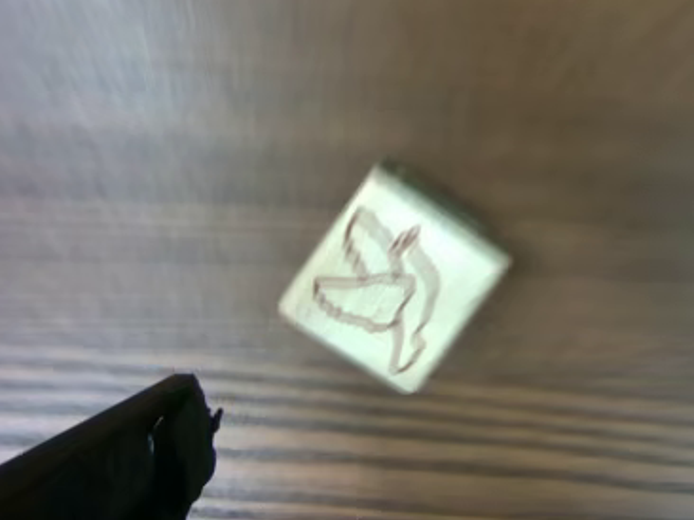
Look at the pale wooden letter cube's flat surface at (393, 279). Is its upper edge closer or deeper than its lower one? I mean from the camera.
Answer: closer
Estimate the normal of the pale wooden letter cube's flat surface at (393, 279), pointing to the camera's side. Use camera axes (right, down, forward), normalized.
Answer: [-0.23, 0.26, -0.94]
